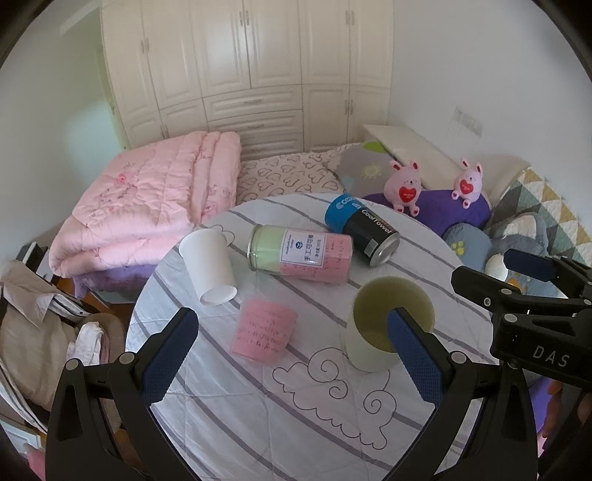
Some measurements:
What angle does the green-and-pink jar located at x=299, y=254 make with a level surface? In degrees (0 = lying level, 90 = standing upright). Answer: 0 degrees
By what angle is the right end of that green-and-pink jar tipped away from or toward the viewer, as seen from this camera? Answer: Toward by 9 degrees
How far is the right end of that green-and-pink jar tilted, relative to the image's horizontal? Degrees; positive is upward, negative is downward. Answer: -10
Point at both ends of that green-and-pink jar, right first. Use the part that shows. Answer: x=351, y=263 and x=246, y=245
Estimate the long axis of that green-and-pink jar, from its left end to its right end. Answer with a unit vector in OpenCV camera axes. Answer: [0.97, 0.16, -0.17]
